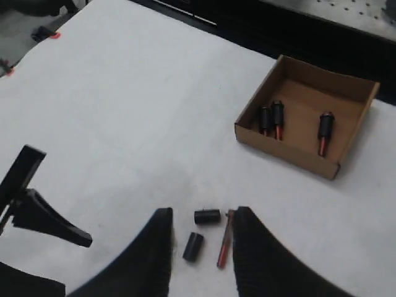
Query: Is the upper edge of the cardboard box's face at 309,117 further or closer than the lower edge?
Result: further
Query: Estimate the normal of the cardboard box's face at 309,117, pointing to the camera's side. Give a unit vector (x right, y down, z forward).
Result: (-0.14, -0.46, -0.88)
